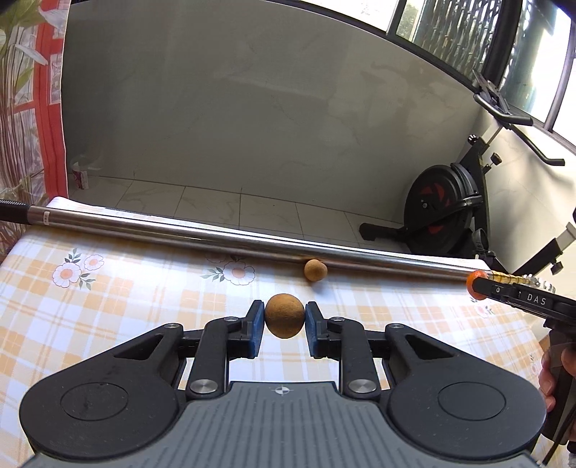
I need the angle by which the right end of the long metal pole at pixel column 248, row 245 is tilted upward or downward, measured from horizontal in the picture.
8° down
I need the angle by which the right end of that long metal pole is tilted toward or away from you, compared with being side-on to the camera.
14° away
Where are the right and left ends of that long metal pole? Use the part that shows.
column 474, row 274 and column 25, row 212
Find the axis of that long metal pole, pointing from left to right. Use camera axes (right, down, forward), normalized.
(0.96, 0.14, 0.24)
